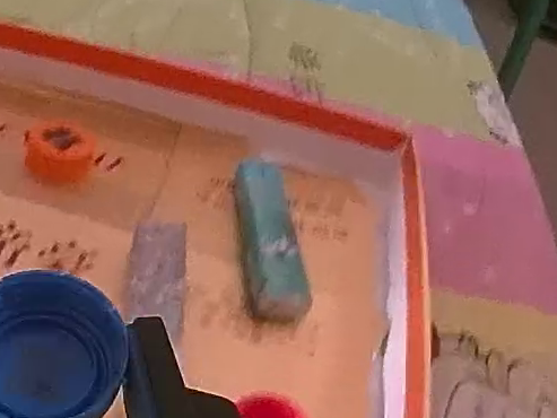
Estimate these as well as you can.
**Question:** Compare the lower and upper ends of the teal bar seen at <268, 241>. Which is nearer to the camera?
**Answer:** The lower end

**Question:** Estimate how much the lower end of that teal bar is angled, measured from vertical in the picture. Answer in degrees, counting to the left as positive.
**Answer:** -8

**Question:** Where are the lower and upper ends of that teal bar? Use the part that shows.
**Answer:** <279, 326> and <254, 157>

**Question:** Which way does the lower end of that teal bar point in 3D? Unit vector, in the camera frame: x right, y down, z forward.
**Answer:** (0.13, 0.69, -0.71)

